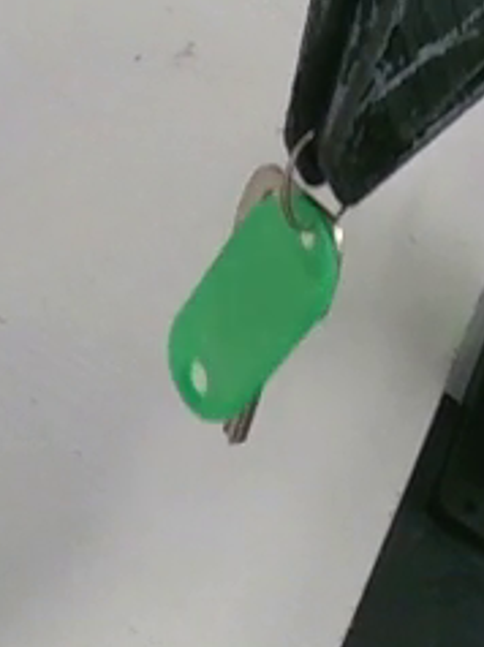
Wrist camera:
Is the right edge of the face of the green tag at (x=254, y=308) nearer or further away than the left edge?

Nearer.

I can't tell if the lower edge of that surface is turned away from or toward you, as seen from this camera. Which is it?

Away.

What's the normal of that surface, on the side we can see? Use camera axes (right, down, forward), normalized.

[-0.54, 0.25, -0.80]

